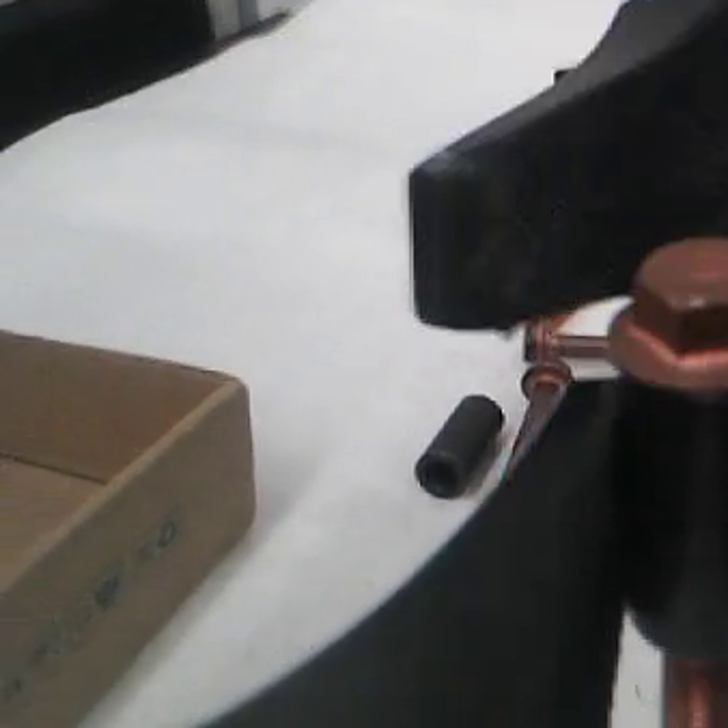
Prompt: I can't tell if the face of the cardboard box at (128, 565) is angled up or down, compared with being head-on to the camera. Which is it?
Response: down

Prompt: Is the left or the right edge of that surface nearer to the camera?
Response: left

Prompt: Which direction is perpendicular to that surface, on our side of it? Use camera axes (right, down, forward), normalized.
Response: [0.89, 0.19, -0.42]

